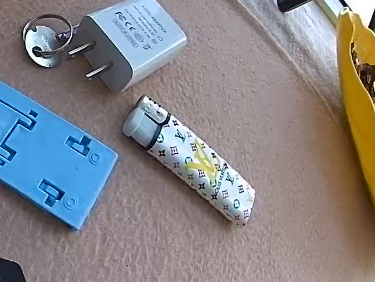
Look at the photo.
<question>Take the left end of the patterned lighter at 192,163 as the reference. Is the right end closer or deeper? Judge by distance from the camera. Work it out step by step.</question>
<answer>Ends: right 248,219; left 131,110
Axis, left to right (right, down, forward): (0.74, 0.60, 0.30)
Result: deeper</answer>
